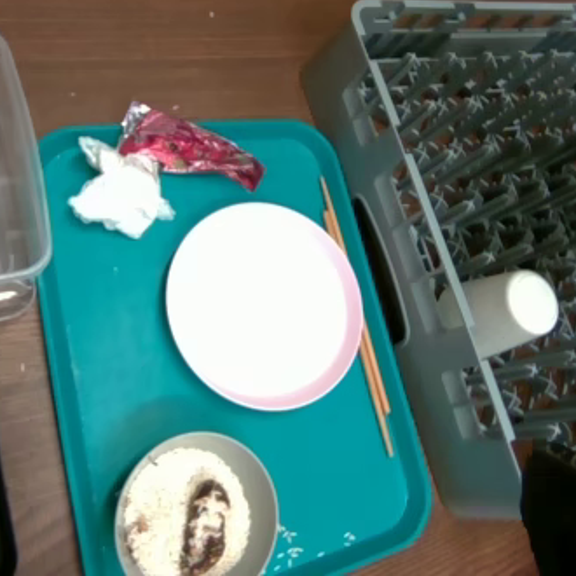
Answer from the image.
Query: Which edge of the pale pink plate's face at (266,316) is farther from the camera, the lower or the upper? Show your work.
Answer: Normal (right, down, forward): x=0.41, y=-0.24, z=-0.88
Result: the upper edge
